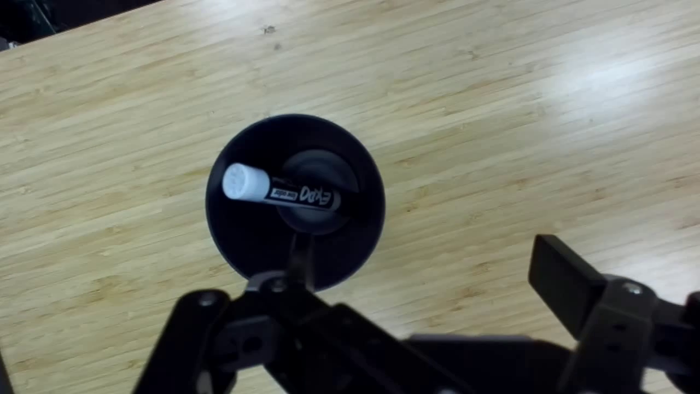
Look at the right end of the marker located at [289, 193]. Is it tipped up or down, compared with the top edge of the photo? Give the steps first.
Ends: right [354, 204]; left [222, 180]
Result: Down.
